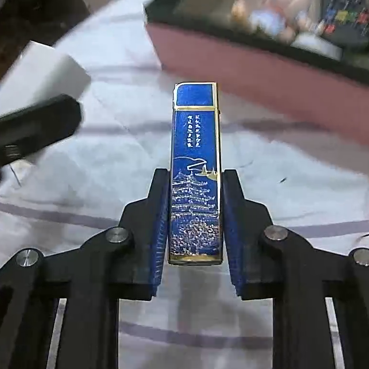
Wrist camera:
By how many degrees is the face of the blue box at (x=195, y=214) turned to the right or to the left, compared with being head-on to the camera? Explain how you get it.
Normal (right, down, forward): (-0.06, -0.21, -0.98)
Result: Left by 1°.
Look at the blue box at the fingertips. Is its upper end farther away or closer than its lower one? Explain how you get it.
Ends: upper (x=193, y=82); lower (x=195, y=264)
Axis, lower to upper (right, down, forward): (0.01, -0.97, 0.25)
Result: Farther away.
